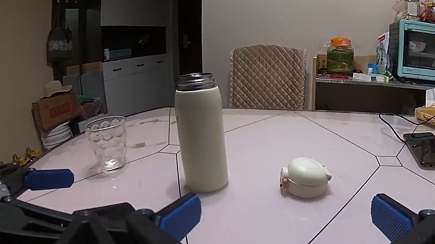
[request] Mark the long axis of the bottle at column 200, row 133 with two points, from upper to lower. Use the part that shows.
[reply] column 198, row 73 and column 206, row 192
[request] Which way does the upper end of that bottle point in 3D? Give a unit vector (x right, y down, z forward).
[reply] (-0.04, -0.97, -0.26)
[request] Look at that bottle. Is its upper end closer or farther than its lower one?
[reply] closer
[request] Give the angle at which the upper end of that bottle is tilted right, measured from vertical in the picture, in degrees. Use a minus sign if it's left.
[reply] -4
